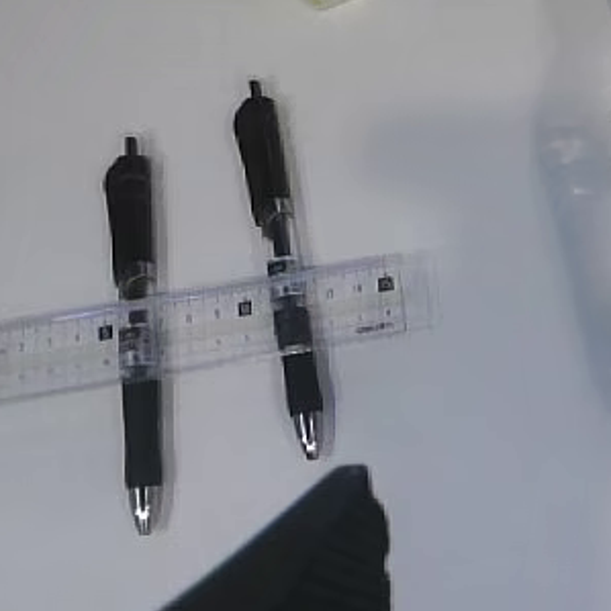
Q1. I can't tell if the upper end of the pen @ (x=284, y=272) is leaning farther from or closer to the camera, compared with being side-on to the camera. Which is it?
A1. Farther

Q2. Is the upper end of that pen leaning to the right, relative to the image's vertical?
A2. No

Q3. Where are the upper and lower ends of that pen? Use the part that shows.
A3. (x=250, y=80) and (x=316, y=458)

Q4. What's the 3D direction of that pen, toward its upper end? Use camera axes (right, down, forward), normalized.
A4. x=-0.16, y=-0.93, z=0.32

